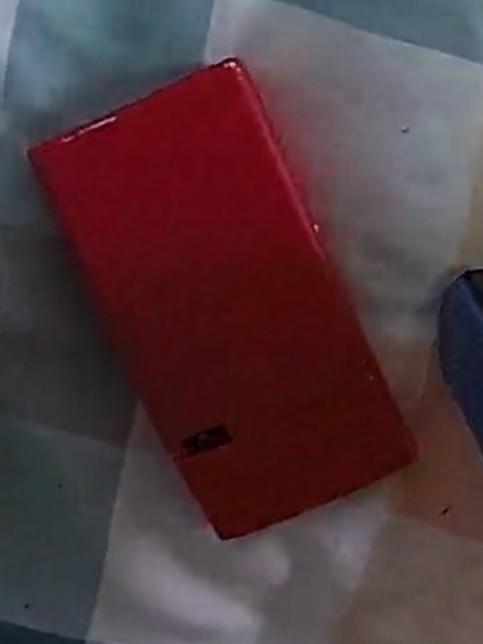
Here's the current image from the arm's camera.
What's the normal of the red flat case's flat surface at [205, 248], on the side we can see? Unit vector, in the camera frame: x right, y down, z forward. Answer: (0.00, 0.27, -0.96)
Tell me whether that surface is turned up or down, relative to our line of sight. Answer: Down.
